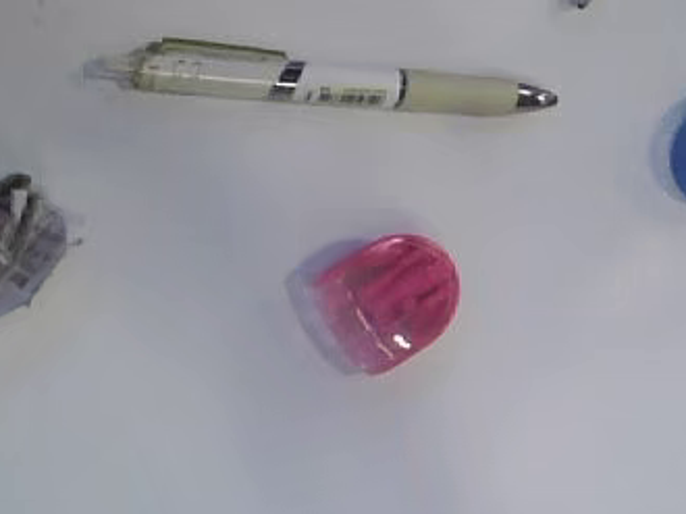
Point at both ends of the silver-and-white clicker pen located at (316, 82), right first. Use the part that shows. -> (555, 106) and (91, 58)
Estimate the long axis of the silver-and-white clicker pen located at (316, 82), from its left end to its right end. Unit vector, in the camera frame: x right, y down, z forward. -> x=0.94, y=0.10, z=0.33
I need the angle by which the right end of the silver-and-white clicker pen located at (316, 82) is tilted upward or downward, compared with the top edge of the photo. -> Down by 6 degrees
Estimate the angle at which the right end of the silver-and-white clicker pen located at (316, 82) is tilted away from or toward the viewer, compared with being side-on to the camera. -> Away by 18 degrees
